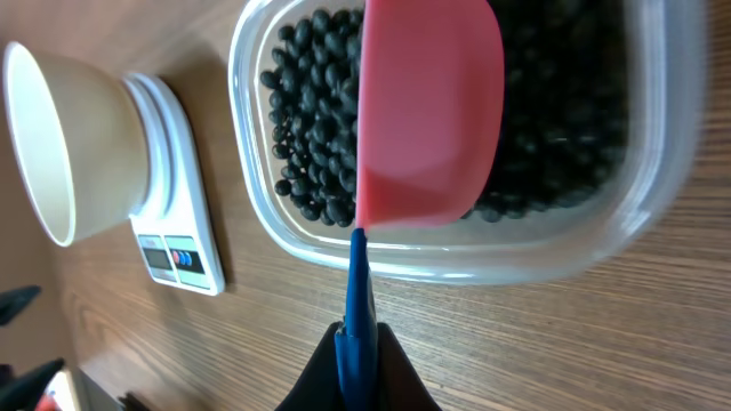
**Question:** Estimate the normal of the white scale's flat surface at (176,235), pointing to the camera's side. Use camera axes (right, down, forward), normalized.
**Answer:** [-0.60, 0.27, -0.76]

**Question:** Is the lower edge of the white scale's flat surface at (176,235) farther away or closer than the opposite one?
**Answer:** Farther away.

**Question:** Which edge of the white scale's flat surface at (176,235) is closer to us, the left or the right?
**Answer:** Right.

